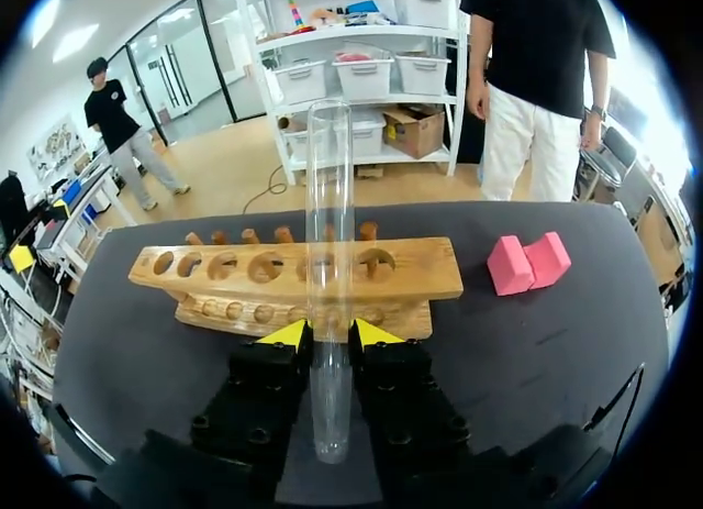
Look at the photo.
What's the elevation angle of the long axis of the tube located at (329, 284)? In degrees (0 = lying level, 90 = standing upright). 30°
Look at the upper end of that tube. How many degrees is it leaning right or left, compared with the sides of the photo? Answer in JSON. {"direction": "left", "degrees": 1}
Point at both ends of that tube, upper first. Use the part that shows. (329, 100) and (333, 463)
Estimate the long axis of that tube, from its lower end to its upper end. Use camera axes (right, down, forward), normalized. x=-0.02, y=-1.00, z=0.09
